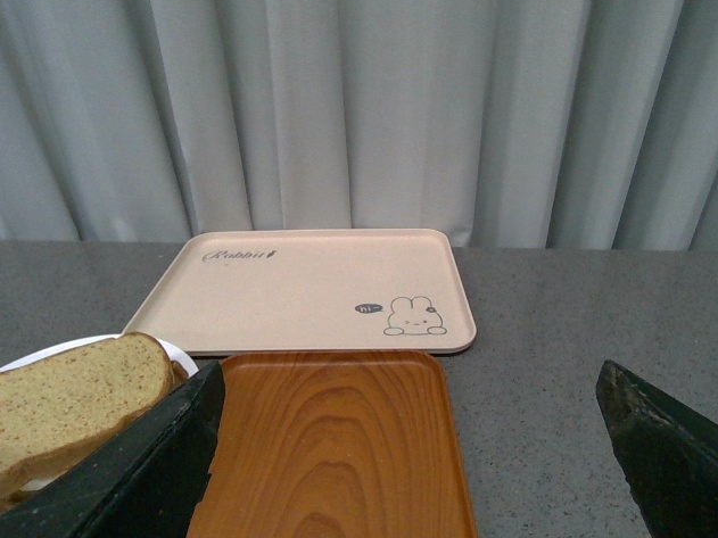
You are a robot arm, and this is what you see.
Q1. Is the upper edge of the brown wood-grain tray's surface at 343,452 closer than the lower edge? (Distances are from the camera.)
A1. Nope.

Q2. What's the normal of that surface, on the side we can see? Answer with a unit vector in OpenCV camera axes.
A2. x=-0.03, y=-0.85, z=-0.53

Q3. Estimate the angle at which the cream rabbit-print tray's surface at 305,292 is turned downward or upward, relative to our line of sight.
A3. 55° upward.

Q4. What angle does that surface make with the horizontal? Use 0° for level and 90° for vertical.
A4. 2°.

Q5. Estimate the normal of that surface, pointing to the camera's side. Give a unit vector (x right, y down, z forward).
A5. x=-0.03, y=-0.84, z=-0.54

